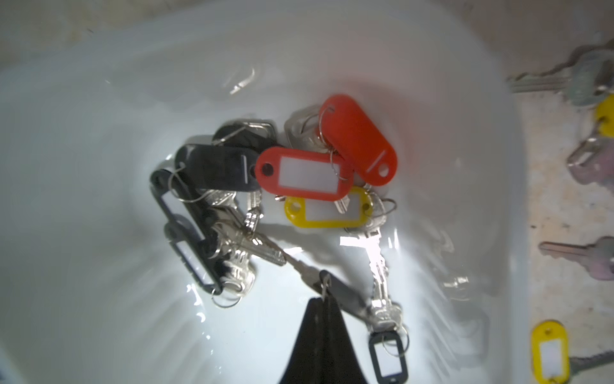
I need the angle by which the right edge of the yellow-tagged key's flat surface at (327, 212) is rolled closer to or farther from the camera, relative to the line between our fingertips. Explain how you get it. Normal (right, down, forward): (0.00, 0.24, -0.97)
Line between the fingertips: (1.00, 0.01, -0.03)
Result: farther from the camera by 2°
